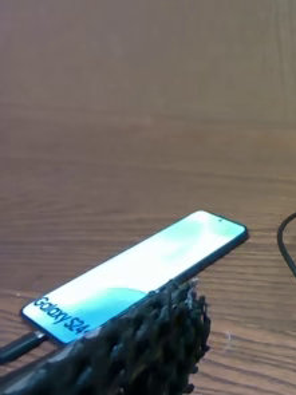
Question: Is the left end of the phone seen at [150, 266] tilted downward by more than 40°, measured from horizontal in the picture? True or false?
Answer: false

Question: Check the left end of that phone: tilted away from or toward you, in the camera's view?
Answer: toward

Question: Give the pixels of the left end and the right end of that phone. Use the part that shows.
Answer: [32, 331] and [240, 217]

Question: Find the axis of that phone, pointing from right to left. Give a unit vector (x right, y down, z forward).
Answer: x=-0.86, y=0.41, z=-0.30

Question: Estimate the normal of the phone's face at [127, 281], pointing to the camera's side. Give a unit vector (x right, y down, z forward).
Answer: x=-0.26, y=-0.86, z=-0.44

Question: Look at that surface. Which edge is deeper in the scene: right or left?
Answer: left

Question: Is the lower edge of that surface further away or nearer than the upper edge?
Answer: nearer

